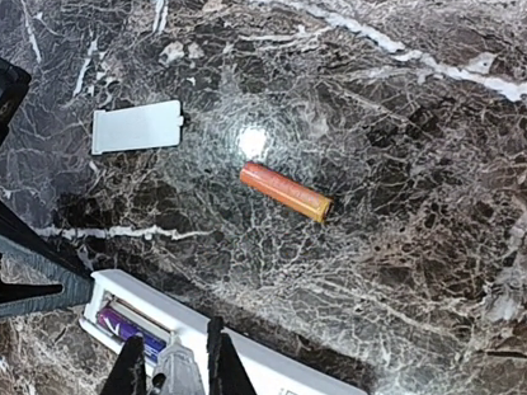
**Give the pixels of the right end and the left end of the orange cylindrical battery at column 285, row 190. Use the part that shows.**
column 327, row 211 and column 242, row 169

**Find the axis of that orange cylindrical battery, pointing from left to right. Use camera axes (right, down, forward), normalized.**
x=0.80, y=0.42, z=-0.43

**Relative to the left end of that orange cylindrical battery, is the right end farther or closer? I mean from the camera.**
Closer.

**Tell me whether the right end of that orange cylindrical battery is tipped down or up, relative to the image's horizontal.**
Down.

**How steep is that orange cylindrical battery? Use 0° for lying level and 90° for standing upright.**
3°.

